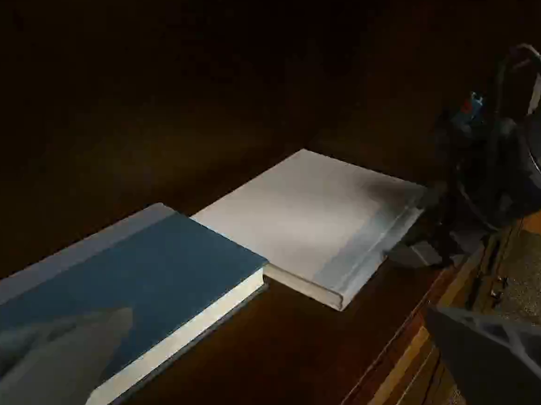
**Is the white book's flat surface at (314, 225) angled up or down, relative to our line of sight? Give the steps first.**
Normal (right, down, forward): [0.03, -0.85, -0.53]
Result: up

